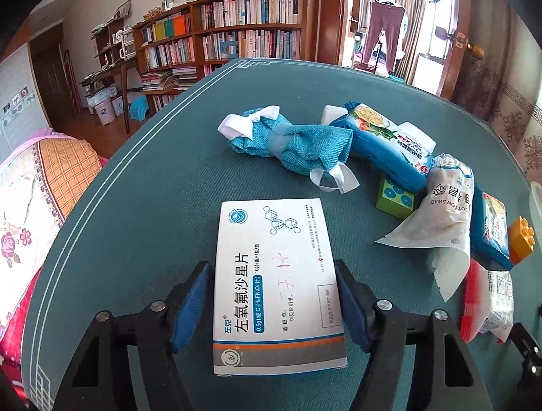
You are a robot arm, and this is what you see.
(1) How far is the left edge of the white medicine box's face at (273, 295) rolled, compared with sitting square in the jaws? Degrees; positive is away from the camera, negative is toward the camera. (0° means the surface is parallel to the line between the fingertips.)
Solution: 1
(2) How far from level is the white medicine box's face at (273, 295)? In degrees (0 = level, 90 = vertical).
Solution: 2 degrees
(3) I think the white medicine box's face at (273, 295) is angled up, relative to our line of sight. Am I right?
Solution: yep
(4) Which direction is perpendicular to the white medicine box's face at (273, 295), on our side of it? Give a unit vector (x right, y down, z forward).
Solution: [-0.02, -0.63, -0.78]
